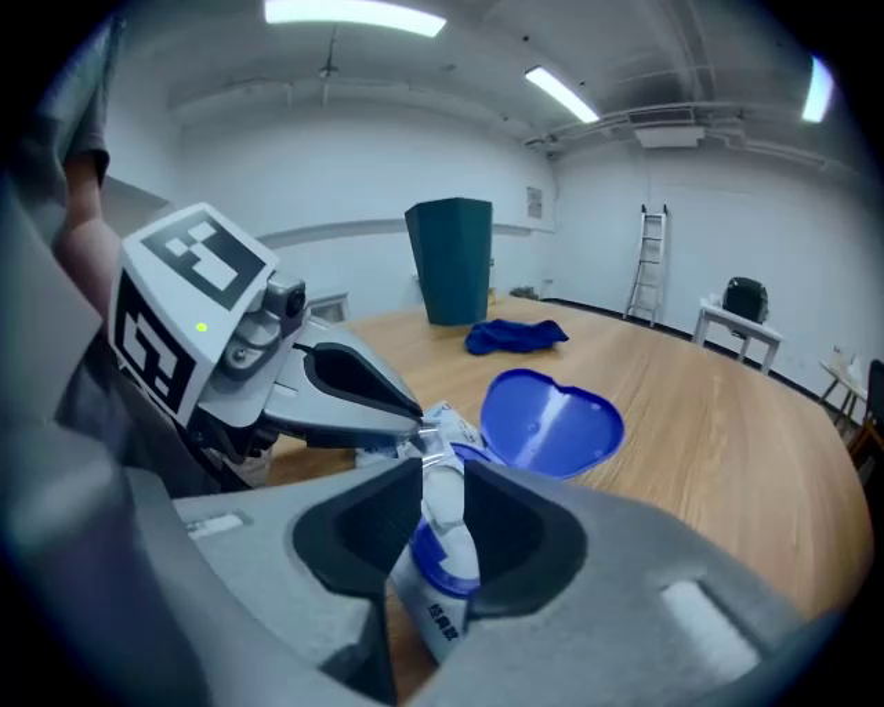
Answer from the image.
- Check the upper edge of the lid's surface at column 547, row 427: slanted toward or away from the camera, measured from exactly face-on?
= away
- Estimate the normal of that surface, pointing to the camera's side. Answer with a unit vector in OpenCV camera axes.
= x=-0.45, y=-0.71, z=-0.54
